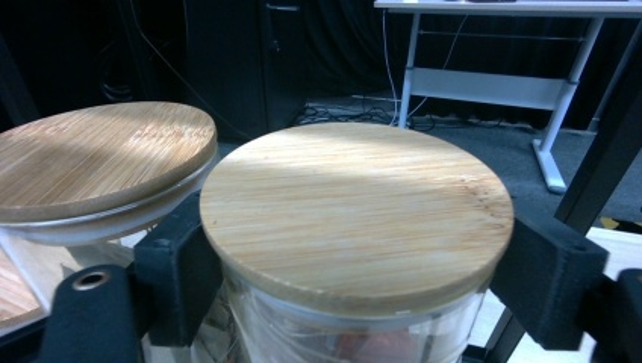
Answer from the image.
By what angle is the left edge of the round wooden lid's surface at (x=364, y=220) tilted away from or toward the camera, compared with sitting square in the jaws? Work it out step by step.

Normal (right, down, forward): (0.01, -0.83, -0.56)
Line between the fingertips: (1.00, 0.01, 0.01)
Result: 0°.

